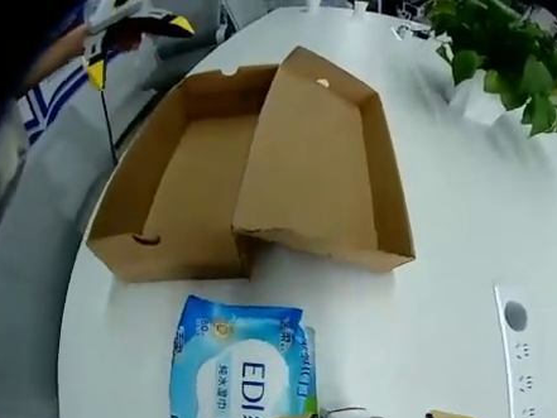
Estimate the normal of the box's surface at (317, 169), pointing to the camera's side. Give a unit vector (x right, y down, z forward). (0.47, -0.50, -0.73)
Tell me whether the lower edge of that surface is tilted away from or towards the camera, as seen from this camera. towards the camera
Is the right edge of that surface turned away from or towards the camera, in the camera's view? away from the camera
